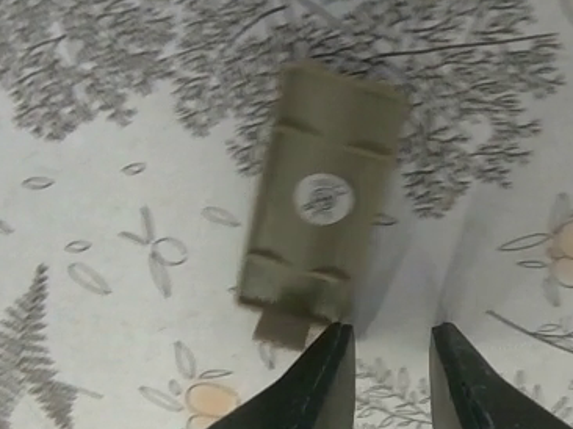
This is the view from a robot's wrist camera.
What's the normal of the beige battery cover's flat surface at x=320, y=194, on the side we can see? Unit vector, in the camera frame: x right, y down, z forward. (-0.19, 0.44, -0.88)
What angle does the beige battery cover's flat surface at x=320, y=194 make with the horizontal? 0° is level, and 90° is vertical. 0°.
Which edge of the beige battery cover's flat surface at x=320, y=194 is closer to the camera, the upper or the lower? Upper.
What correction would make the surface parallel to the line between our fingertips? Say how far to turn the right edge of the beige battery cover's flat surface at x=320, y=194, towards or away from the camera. Turn it away from the camera by 3°.
